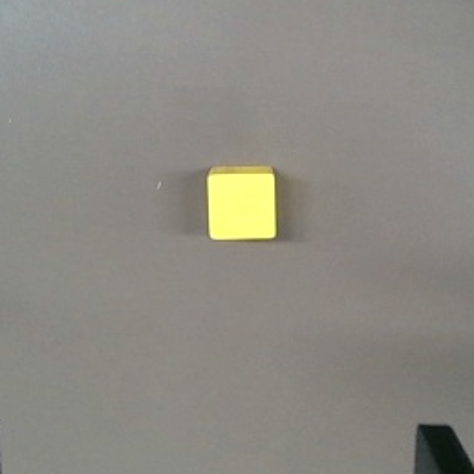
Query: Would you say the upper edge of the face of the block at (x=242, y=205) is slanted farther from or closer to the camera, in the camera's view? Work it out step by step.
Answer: Normal (right, down, forward): [-0.02, 0.19, -0.98]
Result: Closer to the camera
